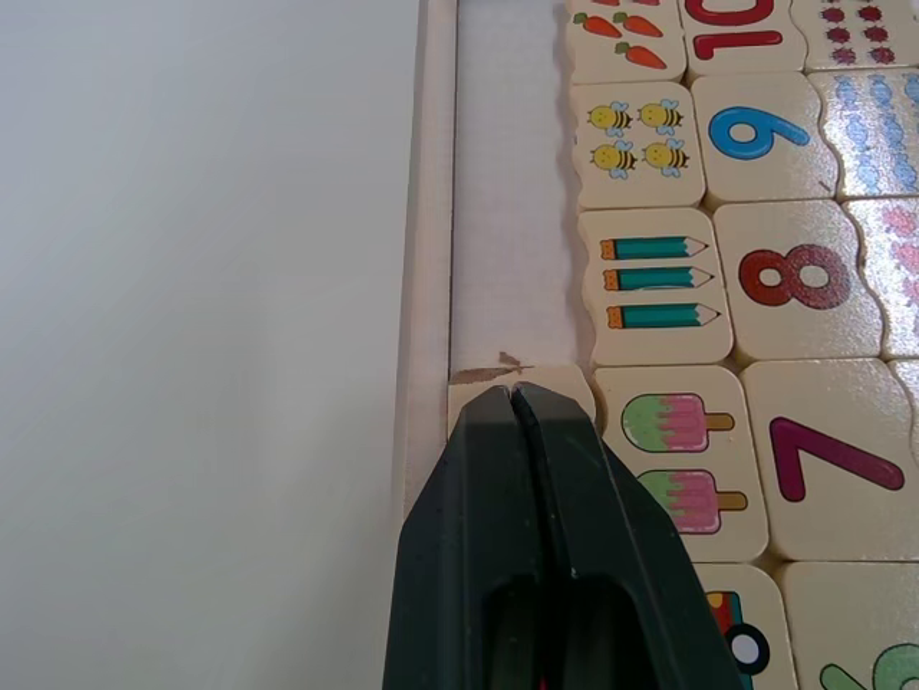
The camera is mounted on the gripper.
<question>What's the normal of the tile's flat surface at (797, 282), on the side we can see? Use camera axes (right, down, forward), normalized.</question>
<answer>(-0.09, -0.37, -0.92)</answer>
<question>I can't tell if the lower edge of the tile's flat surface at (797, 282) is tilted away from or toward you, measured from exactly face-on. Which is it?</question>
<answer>toward</answer>
